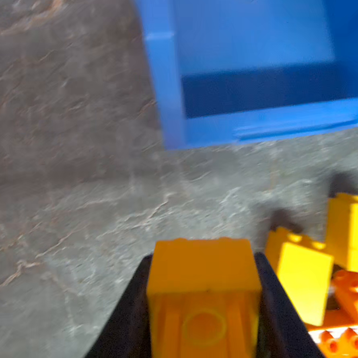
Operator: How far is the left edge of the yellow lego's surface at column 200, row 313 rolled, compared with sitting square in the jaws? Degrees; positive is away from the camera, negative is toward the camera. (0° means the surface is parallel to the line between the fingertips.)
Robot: 1
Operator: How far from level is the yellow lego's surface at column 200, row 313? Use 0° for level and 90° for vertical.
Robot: 18 degrees
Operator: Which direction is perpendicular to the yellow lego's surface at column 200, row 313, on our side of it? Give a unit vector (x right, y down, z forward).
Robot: x=-0.08, y=-0.25, z=-0.96
